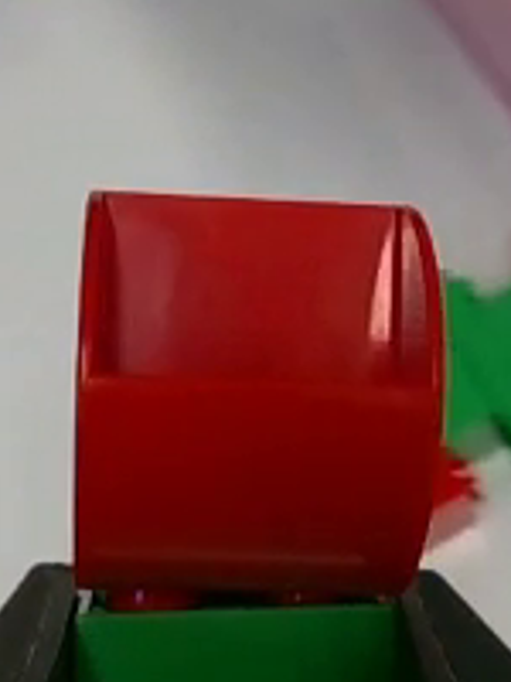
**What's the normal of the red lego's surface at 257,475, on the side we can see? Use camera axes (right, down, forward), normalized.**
(0.07, 0.35, -0.93)

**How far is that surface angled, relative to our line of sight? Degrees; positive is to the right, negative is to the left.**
5

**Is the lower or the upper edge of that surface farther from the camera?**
Lower.

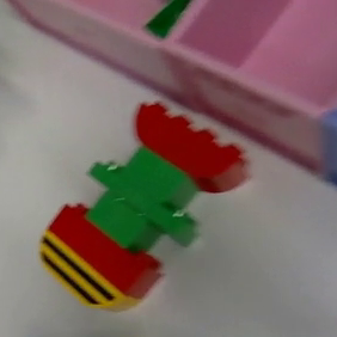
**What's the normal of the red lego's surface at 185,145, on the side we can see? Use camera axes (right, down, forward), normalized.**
(-0.26, -0.34, -0.90)

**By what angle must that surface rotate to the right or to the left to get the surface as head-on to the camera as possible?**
Turn it right by 15 degrees.

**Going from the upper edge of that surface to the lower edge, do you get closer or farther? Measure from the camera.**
Closer.

